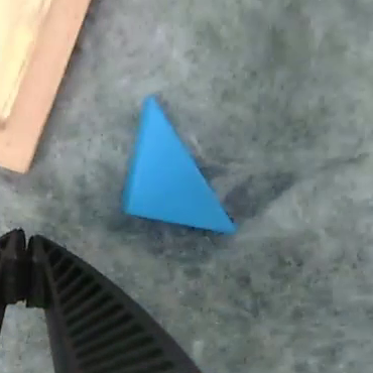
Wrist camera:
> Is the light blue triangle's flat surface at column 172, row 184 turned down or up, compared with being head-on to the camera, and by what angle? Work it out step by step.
Normal (right, down, forward): (0.36, 0.11, -0.93)
Result: 6 degrees down
